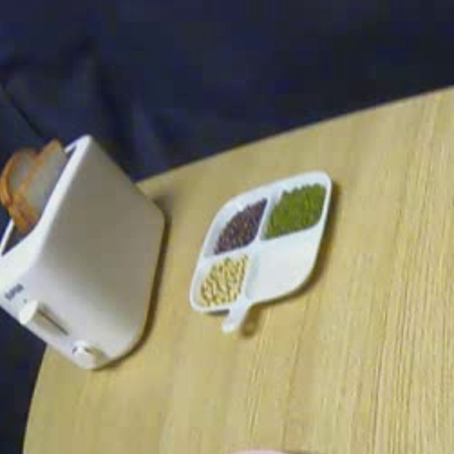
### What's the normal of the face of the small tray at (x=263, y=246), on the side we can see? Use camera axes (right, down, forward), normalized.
[-0.61, -0.61, -0.50]

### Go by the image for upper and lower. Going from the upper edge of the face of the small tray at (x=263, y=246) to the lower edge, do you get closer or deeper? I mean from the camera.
closer

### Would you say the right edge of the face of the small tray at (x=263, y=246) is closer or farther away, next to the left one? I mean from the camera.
closer

